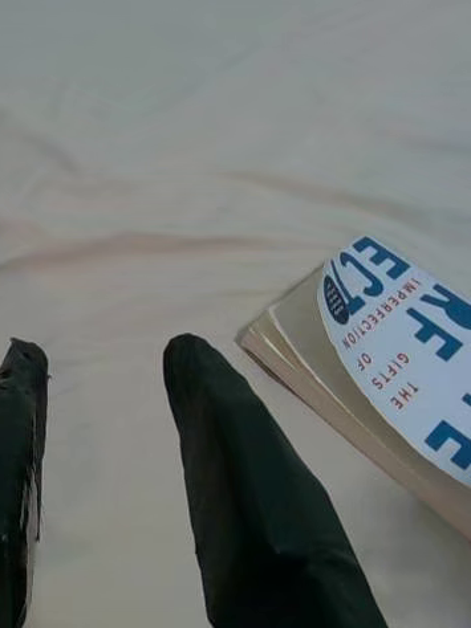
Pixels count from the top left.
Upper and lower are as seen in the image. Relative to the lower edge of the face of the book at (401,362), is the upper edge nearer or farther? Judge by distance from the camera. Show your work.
Normal (right, down, forward): (0.38, -0.57, -0.73)
Result: Farther
